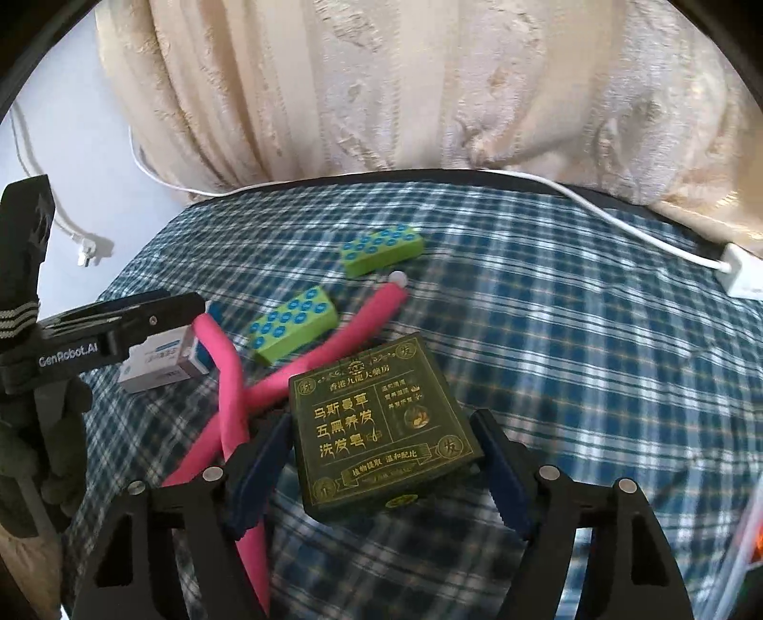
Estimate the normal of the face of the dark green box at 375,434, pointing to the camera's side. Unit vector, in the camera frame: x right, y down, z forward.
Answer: [-0.15, -0.78, -0.60]
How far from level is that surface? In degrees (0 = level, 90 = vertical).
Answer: 8°
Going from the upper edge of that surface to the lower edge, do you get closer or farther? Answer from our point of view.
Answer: closer
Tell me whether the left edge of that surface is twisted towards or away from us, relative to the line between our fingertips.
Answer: away from us
